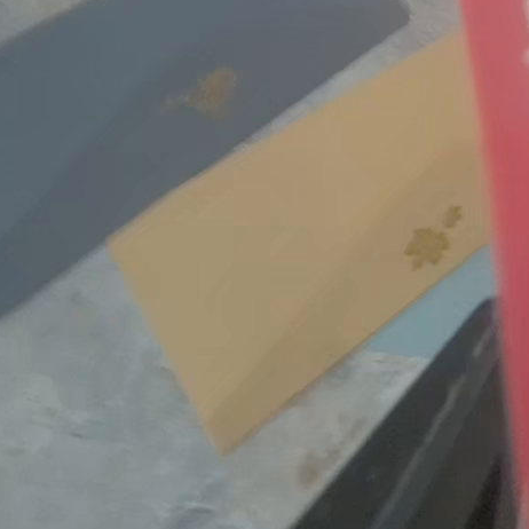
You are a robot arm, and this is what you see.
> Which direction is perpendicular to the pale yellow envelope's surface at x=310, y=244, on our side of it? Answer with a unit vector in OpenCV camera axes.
[-0.06, -0.30, -0.95]
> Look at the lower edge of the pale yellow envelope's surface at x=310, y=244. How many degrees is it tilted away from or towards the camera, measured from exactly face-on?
18° towards
